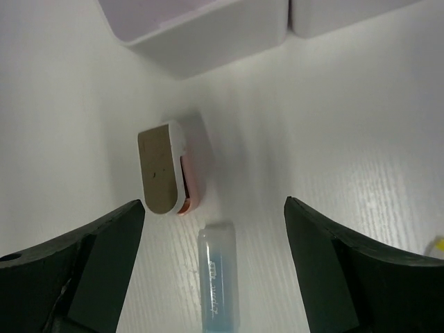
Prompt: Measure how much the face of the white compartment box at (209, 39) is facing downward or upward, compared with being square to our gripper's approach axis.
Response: 39 deg down

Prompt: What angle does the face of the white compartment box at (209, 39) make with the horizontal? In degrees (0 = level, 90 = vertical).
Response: 89 deg

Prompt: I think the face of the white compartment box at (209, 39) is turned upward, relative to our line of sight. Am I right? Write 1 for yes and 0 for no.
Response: 0

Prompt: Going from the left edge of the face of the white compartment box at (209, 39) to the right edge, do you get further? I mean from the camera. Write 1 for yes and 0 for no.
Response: 1

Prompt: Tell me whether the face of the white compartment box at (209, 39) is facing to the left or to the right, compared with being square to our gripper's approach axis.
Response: right

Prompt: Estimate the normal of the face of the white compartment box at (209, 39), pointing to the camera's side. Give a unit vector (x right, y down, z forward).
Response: x=0.25, y=0.97, z=-0.03

